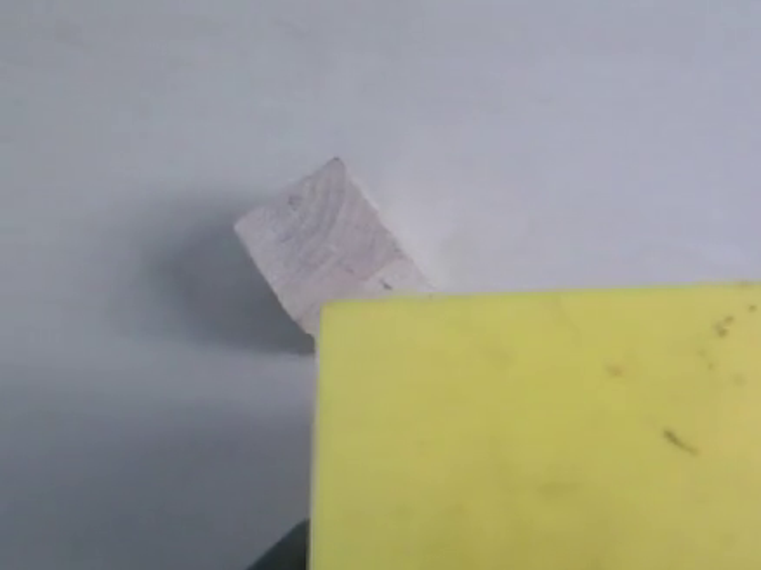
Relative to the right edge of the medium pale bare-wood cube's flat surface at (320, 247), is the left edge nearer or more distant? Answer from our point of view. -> more distant
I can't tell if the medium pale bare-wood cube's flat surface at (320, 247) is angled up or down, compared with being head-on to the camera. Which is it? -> up
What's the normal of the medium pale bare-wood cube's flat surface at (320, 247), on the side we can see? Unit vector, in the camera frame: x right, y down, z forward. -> (-0.28, -0.30, -0.91)
